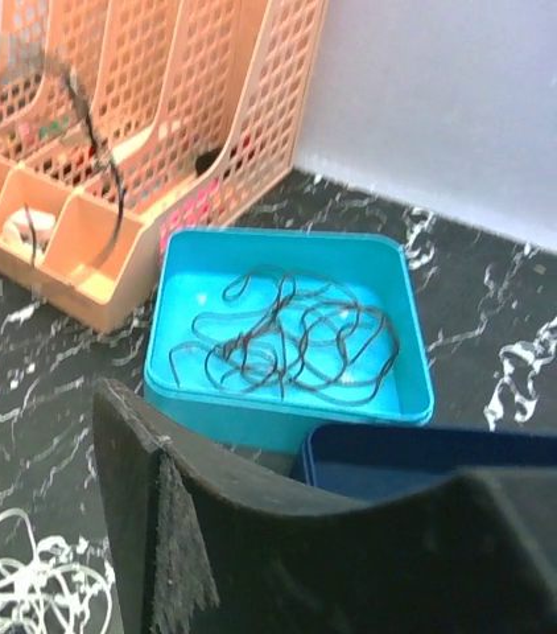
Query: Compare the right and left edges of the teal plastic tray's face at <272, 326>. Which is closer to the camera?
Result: The left edge.
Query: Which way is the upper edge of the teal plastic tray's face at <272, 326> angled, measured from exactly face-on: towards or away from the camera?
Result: Away from the camera.
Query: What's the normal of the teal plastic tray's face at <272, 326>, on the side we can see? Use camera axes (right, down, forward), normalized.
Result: x=0.15, y=-0.68, z=-0.72
